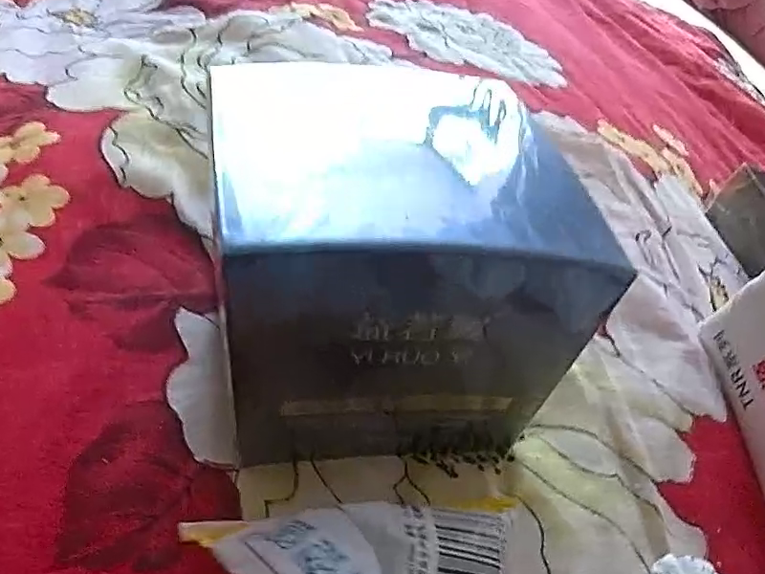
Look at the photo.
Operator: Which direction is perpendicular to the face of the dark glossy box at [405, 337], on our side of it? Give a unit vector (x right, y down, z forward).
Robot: (0.19, 0.69, -0.69)
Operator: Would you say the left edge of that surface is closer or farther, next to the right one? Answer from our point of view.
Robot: Closer.
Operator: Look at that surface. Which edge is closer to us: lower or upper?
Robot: Upper.
